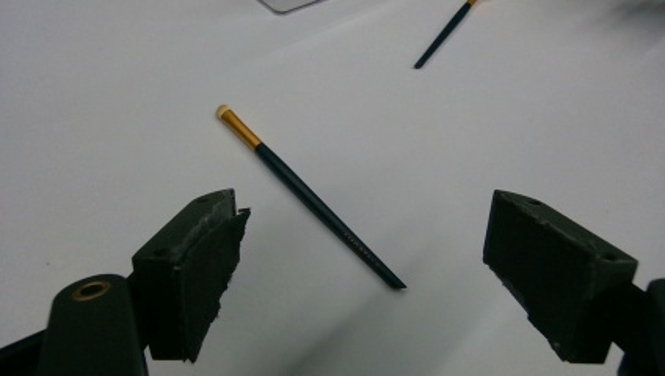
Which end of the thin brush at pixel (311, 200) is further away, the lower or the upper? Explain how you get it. Ends: lower (402, 290); upper (219, 107)
Axis, upper to lower (right, down, forward): [0.67, 0.64, -0.37]
Result: upper
